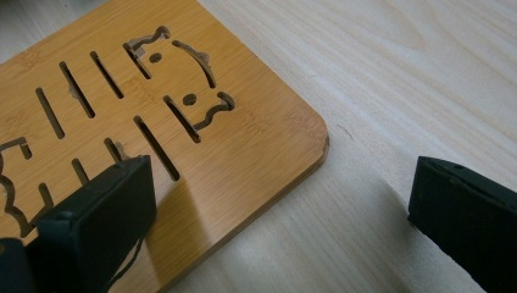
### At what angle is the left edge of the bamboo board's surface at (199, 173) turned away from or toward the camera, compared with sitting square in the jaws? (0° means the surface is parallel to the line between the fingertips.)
5° away.

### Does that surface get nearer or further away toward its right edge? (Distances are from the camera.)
Nearer.

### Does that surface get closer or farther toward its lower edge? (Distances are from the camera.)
Closer.

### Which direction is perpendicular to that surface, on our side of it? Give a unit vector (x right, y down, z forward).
x=-0.08, y=-0.37, z=-0.93

